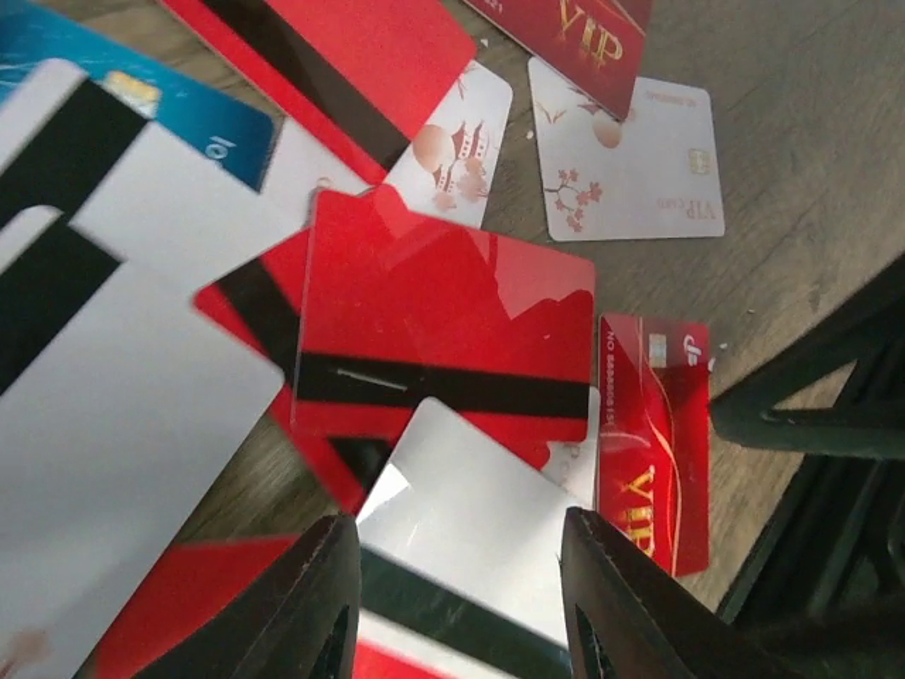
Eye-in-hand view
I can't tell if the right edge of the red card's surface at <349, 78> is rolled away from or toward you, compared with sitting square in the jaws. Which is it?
Away from me
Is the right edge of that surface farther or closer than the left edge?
Farther
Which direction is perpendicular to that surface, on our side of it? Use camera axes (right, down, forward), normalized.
[0.51, -0.06, -0.86]
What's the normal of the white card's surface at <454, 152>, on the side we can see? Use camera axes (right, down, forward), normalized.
[0.52, -0.06, -0.85]
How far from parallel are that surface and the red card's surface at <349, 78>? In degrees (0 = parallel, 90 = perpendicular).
1°
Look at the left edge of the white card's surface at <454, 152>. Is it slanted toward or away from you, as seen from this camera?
Toward me
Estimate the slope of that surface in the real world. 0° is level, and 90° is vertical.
0°
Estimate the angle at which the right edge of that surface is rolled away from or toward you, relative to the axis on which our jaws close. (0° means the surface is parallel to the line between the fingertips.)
32° away from me
